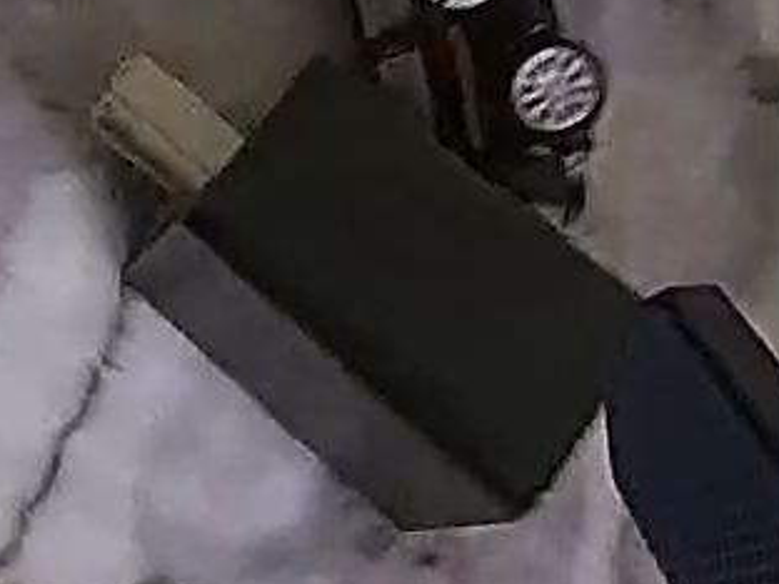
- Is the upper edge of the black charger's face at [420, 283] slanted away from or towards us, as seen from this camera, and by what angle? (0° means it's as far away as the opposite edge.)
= away by 11°
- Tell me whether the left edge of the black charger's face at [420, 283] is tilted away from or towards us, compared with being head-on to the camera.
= towards
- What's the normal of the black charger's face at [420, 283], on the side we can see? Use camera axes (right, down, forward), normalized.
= (0.28, -0.18, -0.94)
